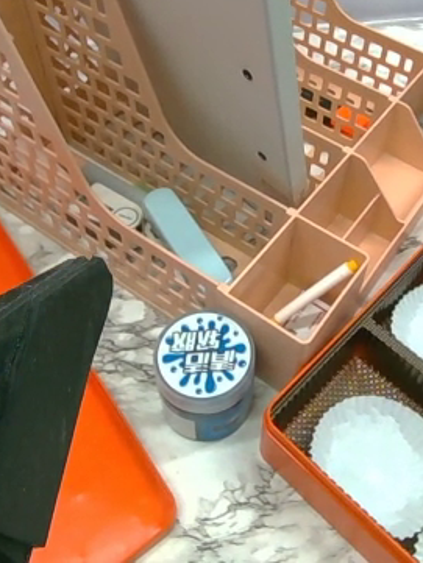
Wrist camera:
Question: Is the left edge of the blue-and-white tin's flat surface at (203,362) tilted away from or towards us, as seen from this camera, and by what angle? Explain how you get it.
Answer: Normal (right, down, forward): [-0.07, -0.51, -0.86]
Result: 5 deg away

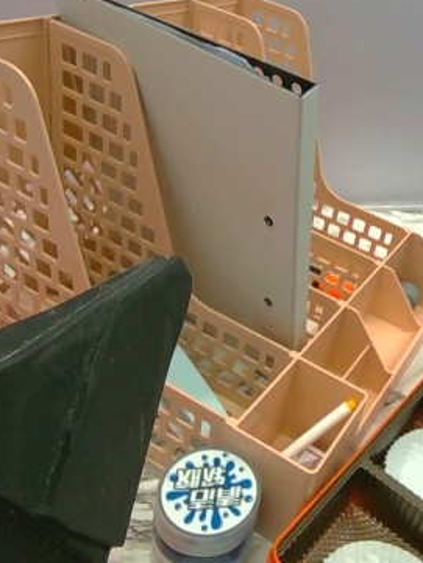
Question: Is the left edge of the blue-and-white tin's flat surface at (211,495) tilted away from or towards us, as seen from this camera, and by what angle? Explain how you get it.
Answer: Normal (right, down, forward): [0.05, -0.76, -0.65]
Result: 2 deg towards

